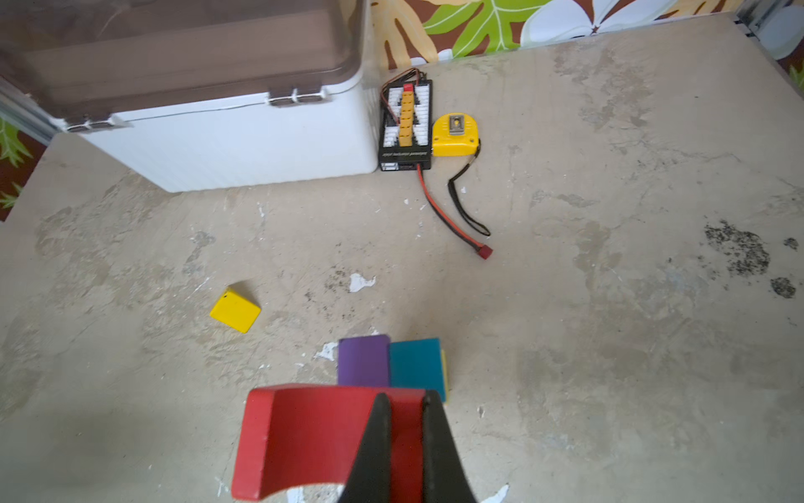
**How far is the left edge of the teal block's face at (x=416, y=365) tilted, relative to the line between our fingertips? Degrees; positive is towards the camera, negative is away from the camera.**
-8

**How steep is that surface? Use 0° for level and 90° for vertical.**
1°.

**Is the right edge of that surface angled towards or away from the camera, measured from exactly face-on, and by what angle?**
Towards the camera by 4°.

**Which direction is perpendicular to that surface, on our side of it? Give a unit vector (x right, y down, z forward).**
(-0.12, -0.39, -0.91)

